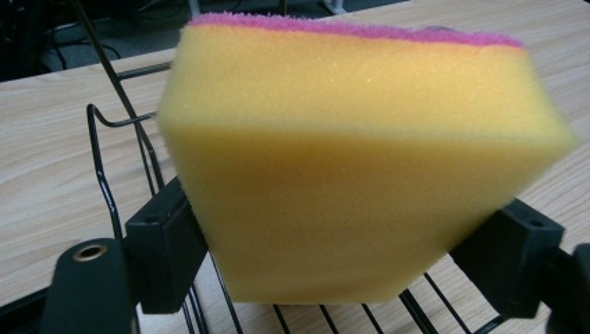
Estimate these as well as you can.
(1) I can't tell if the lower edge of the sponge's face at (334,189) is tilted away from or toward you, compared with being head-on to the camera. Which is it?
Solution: Away
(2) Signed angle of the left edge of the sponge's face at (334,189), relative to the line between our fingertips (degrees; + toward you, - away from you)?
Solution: 0
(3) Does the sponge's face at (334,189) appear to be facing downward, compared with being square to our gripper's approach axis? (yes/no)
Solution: Yes
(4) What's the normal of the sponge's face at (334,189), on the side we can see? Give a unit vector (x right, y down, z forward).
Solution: [0.00, 0.79, -0.61]
